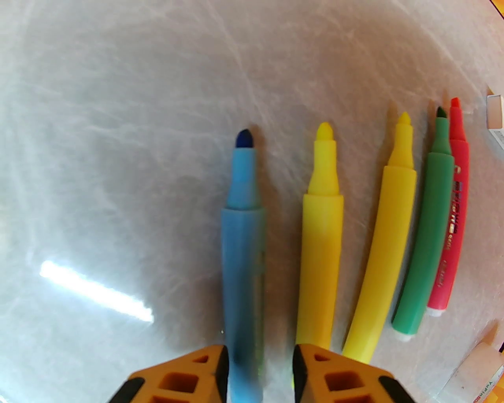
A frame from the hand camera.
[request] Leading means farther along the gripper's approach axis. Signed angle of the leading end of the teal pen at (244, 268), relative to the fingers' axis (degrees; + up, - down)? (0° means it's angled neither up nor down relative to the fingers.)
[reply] 70
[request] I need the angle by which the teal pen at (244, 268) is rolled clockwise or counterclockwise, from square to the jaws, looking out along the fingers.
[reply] 1° clockwise
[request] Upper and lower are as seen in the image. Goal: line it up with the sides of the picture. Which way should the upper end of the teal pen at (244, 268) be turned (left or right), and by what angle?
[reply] 0°
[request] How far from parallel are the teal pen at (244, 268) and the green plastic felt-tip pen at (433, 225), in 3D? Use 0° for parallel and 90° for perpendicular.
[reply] 9°
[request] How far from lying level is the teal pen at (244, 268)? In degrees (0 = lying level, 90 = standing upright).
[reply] 2°
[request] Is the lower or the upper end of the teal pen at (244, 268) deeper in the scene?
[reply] lower
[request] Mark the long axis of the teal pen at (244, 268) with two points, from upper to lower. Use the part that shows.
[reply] (245, 129) and (245, 402)
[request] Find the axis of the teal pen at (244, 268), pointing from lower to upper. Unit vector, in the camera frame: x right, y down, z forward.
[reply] [0.01, -1.00, -0.08]
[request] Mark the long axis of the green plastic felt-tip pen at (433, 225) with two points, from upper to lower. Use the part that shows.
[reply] (442, 107) and (398, 339)
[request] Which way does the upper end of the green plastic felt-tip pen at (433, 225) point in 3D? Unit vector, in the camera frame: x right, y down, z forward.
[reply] [0.16, -0.99, -0.06]
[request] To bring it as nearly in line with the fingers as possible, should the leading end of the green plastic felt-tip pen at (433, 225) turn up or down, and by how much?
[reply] turn it 69° down
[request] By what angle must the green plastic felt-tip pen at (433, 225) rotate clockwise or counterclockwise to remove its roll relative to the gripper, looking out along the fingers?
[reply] turn it 10° counterclockwise
